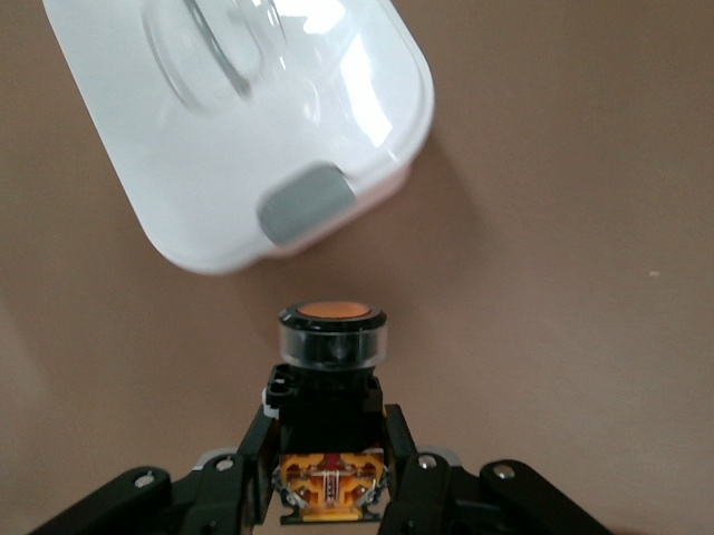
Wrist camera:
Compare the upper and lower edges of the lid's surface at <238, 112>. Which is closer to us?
Lower.
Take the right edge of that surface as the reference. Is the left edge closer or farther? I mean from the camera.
Farther.
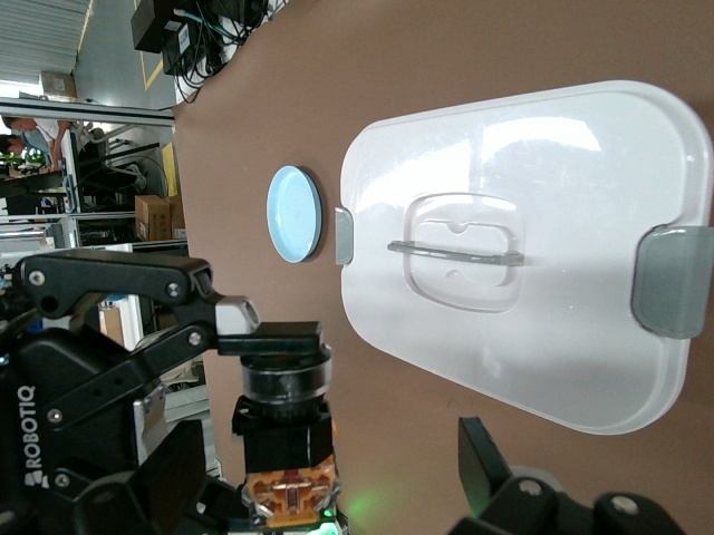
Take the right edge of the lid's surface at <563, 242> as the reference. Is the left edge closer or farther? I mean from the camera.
Farther.
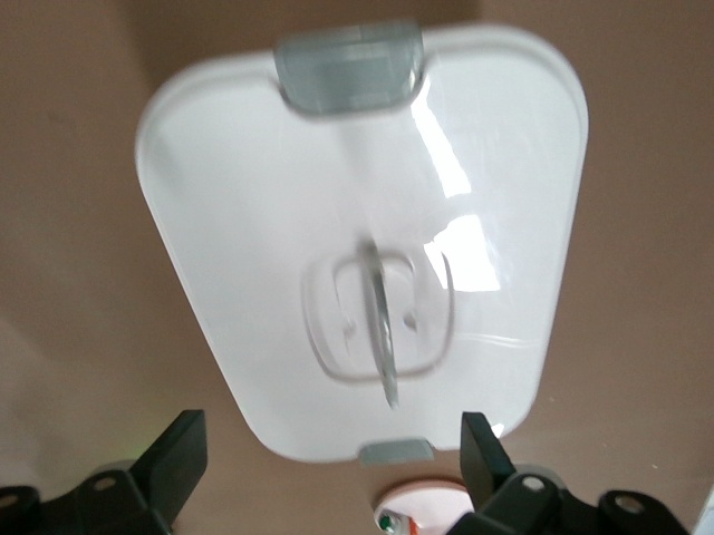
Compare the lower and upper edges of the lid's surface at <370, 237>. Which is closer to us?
Upper.
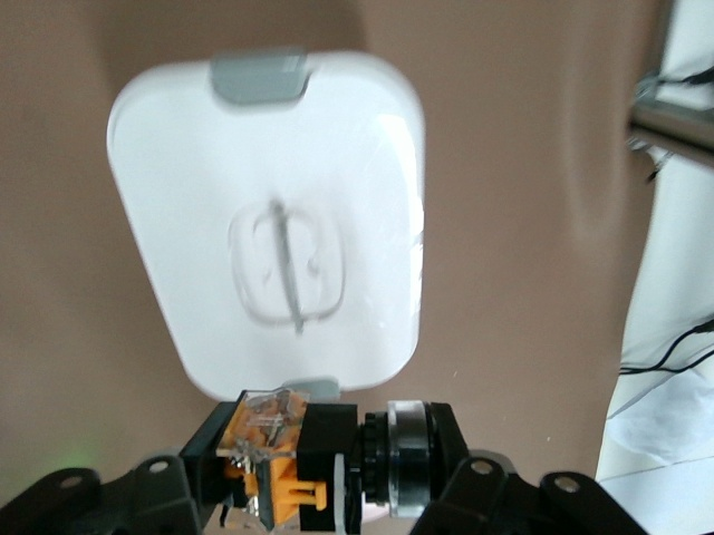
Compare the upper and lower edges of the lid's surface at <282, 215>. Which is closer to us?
Upper.
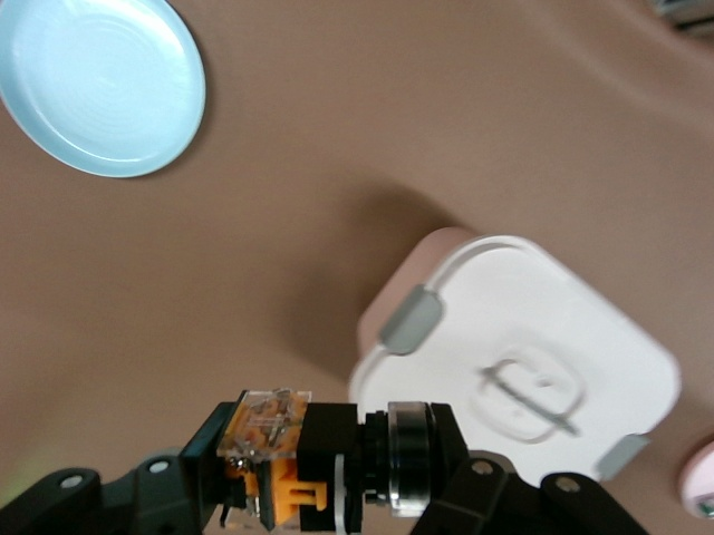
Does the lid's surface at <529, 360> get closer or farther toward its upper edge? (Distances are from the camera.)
Closer.
